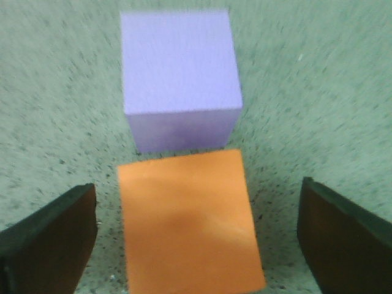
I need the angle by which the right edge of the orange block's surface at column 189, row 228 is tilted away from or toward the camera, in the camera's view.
1° away from the camera
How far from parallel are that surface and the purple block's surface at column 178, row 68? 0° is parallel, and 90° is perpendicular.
4°
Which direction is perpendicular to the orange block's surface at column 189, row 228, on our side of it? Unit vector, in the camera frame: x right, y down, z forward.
(0.04, -0.35, -0.93)
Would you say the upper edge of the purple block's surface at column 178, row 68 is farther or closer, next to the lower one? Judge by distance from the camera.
Farther
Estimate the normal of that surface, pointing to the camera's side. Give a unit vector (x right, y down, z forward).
(0.04, -0.29, -0.96)
